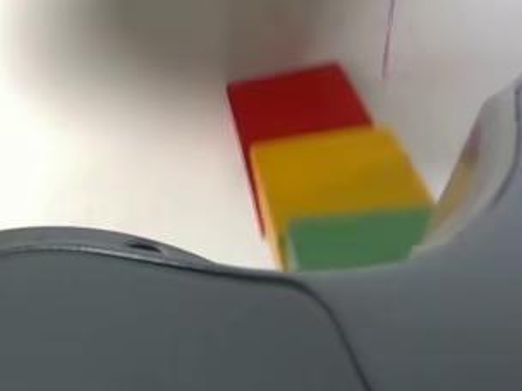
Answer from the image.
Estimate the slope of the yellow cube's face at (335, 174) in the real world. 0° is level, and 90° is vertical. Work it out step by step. Normal (right, down, forward): [-0.10, -0.70, -0.70]
Up: [0.14, 0.65, -0.75]
Result: 87°.
